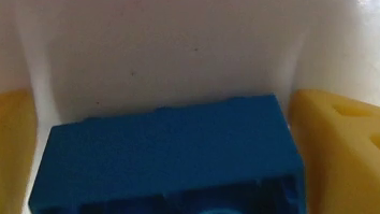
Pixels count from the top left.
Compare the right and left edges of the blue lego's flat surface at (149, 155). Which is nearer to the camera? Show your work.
Normal (right, down, forward): x=-0.12, y=-0.80, z=-0.59
Result: right

